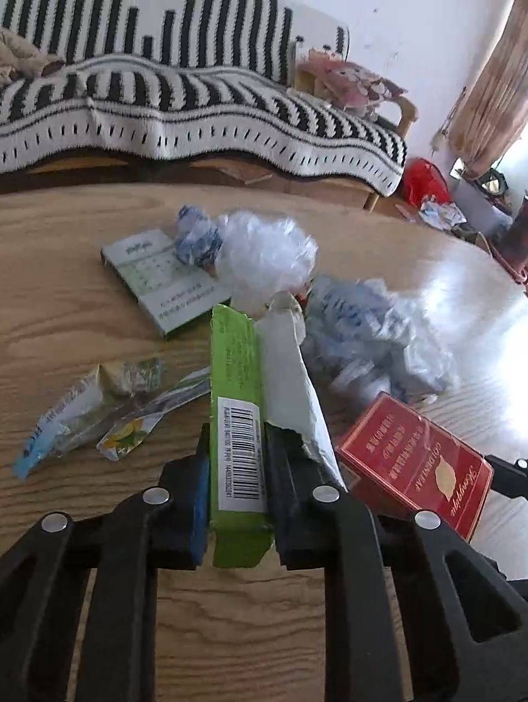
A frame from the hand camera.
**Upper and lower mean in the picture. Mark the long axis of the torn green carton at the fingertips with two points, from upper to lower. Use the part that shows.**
(234, 304) and (239, 567)

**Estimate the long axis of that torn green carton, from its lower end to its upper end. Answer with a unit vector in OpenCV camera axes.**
x=-0.07, y=-0.69, z=0.72

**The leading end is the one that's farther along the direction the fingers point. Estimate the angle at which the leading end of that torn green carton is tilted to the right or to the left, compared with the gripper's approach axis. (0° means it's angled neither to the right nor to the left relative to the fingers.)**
0 degrees.

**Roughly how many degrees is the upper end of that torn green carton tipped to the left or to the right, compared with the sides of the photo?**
Left by 1 degree.

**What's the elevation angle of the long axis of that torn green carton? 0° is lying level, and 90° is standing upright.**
10 degrees.

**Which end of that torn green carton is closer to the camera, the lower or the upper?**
Lower.

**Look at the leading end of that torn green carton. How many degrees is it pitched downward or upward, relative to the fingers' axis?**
Up by 28 degrees.

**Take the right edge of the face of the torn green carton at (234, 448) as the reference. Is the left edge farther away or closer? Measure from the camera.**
Closer.

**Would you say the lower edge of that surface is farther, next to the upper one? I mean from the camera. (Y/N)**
N

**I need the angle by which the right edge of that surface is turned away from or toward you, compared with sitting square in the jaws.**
Away by 14 degrees.

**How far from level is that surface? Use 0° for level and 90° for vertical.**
10 degrees.

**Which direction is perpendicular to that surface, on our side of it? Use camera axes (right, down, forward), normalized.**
x=0.31, y=-0.70, z=-0.64

